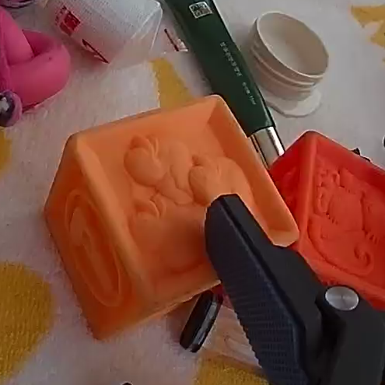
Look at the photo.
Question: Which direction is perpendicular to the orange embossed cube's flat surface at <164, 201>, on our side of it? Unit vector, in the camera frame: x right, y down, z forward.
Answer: x=0.41, y=-0.40, z=-0.82

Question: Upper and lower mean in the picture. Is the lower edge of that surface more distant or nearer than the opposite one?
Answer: nearer

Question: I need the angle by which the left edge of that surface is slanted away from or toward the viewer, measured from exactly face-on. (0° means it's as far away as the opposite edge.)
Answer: toward by 23 deg

